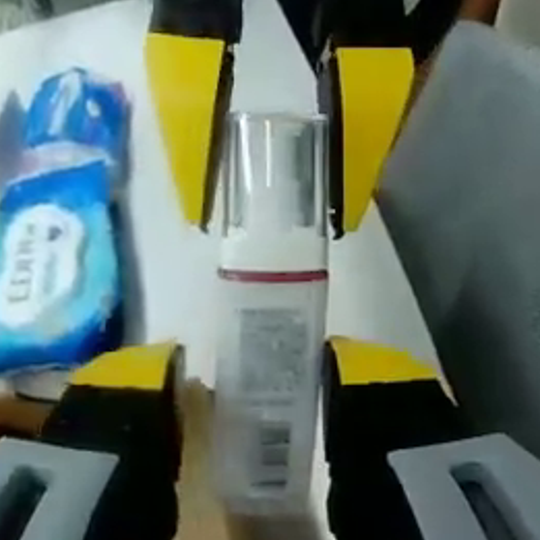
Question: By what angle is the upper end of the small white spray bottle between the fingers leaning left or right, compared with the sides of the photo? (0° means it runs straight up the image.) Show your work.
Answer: Ends: upper (279, 115); lower (259, 514)
Result: 3° right

